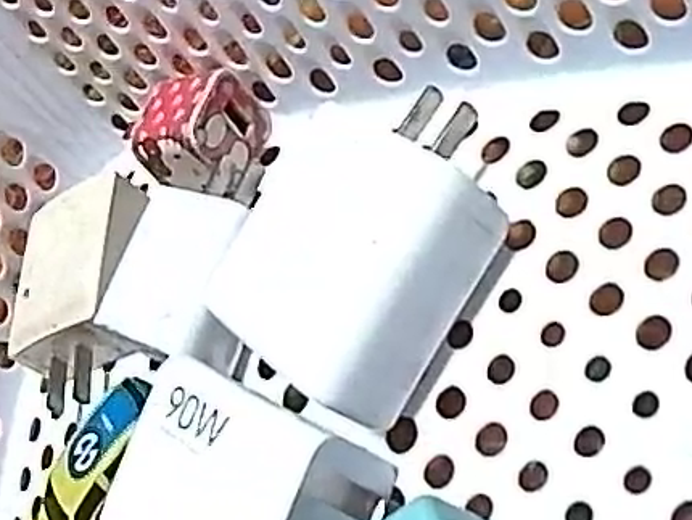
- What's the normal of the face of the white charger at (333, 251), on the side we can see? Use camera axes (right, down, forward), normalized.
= x=-0.57, y=-0.39, z=-0.72
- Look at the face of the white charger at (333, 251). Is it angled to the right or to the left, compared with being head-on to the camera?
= left
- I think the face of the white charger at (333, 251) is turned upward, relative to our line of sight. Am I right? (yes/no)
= yes
